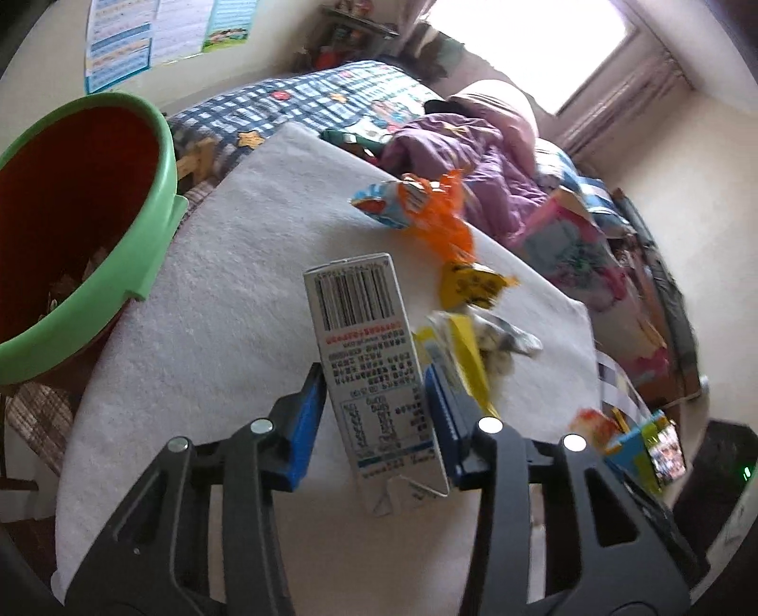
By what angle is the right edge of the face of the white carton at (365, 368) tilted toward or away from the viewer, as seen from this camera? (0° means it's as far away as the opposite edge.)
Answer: 2 degrees away
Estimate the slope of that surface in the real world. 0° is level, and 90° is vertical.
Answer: 27 degrees
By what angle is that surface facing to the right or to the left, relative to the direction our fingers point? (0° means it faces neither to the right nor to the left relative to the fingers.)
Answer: 4 degrees right
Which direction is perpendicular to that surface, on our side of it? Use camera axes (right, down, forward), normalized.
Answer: [0.09, -0.20, -0.98]
